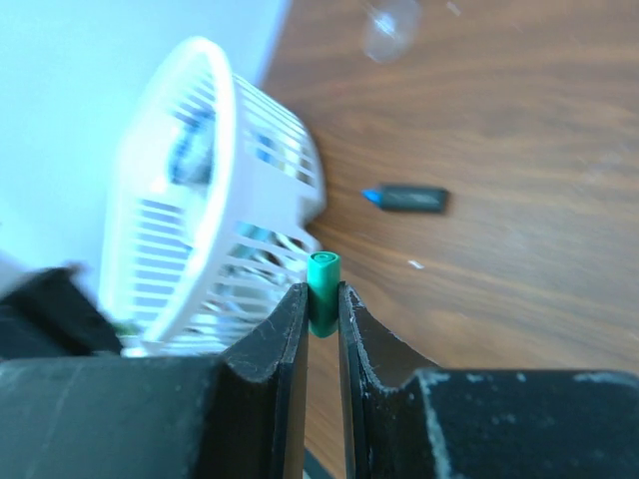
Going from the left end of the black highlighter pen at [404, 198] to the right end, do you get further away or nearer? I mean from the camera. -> nearer
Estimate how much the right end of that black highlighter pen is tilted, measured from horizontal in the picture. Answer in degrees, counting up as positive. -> -3
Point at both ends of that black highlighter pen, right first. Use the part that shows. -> [447, 201] and [362, 195]
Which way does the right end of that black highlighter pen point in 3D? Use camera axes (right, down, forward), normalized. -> [0.68, 0.12, -0.73]
